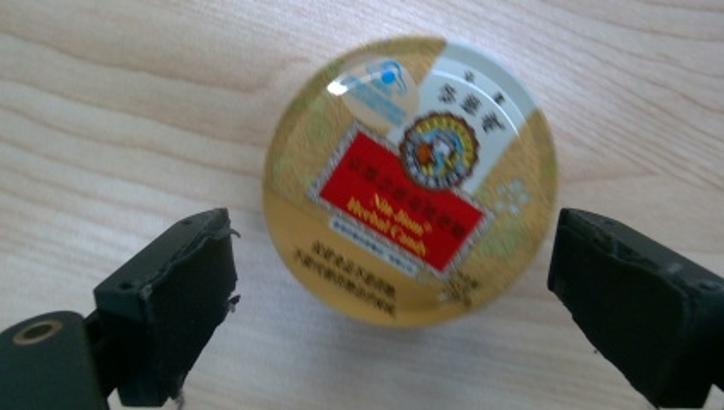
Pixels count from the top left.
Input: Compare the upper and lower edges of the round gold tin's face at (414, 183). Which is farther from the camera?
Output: The lower edge.
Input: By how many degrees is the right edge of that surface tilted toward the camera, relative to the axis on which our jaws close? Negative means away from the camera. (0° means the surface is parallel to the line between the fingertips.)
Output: -1
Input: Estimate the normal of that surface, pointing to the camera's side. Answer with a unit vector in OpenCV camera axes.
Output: [0.03, 0.24, -0.97]
